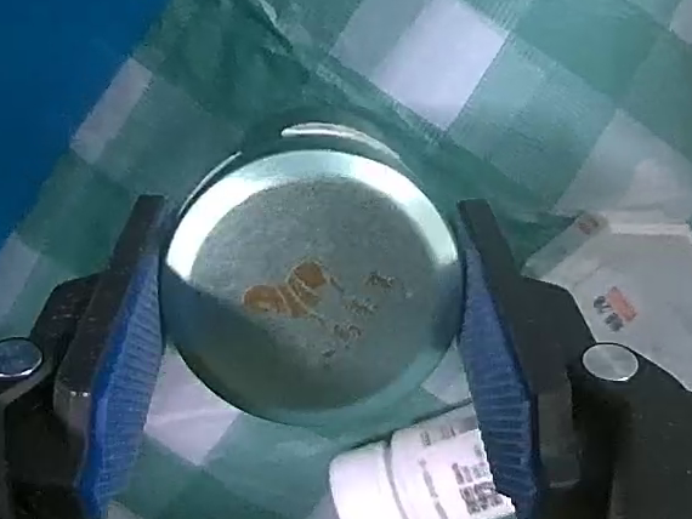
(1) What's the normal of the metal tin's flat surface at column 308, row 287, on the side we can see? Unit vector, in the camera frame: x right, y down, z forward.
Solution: (-0.01, 0.28, -0.96)
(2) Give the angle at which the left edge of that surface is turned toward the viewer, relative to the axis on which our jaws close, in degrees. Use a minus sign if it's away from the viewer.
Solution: -4
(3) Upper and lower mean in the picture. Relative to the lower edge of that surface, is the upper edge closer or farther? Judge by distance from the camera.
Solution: Closer.
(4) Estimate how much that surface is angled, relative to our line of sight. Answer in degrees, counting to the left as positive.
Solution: 4
